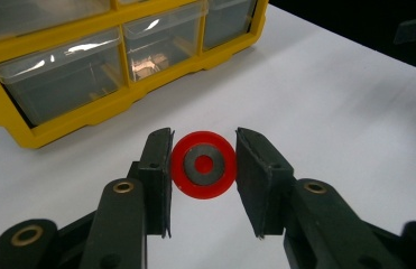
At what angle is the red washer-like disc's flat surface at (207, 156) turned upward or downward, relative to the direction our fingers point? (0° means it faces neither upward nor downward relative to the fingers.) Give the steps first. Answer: Normal (right, down, forward): (0.16, -0.01, -0.99)
Fingers: (-0.11, -0.30, 0.95)
Result: 18° upward.
